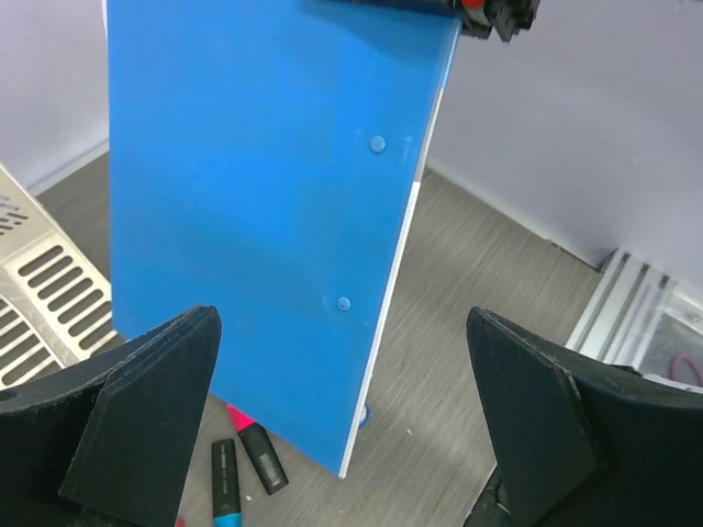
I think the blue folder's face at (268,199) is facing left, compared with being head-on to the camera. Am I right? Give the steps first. Normal (right, down, forward): [-0.47, 0.20, -0.86]
Result: Yes.
